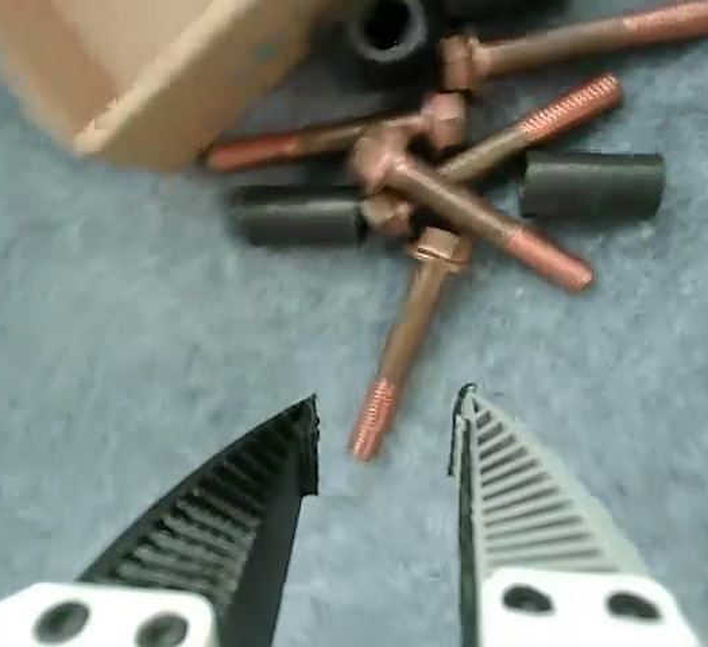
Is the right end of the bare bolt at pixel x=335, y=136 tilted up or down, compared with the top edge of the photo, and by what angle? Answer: Up by 11°
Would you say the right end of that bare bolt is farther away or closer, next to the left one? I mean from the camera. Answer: Closer
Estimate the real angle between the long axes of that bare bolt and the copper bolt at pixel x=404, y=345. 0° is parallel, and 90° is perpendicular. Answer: 61°
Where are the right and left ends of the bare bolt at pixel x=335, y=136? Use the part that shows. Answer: x=466, y=110 and x=206, y=160
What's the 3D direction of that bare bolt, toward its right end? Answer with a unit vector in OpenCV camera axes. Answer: x=0.95, y=-0.09, z=-0.31
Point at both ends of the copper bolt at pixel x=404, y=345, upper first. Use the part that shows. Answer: x=449, y=232 and x=358, y=459
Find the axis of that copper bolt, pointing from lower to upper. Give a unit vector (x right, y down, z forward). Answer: x=0.33, y=-0.90, z=-0.29
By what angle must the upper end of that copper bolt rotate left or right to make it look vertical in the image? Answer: Turn it left by 22°
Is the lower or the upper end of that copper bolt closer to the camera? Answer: Upper
